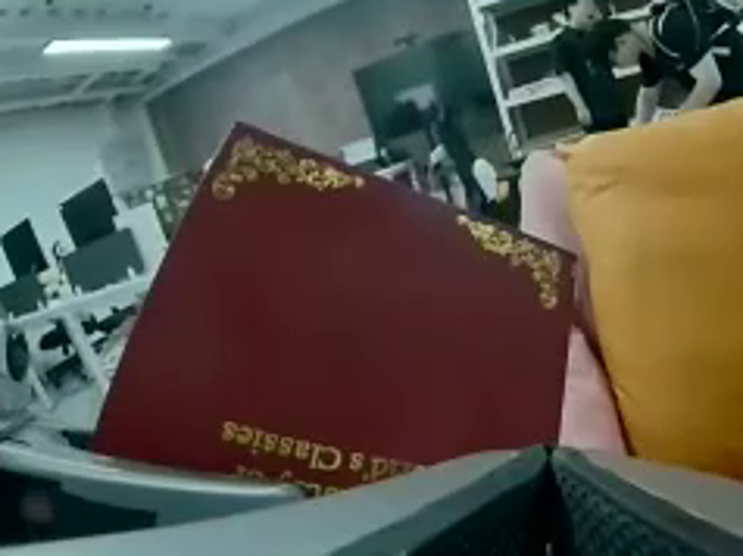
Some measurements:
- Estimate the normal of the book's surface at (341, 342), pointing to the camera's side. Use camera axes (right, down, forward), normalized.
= [0.23, -0.22, -0.95]
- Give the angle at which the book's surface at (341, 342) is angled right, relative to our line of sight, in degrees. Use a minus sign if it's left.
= 10
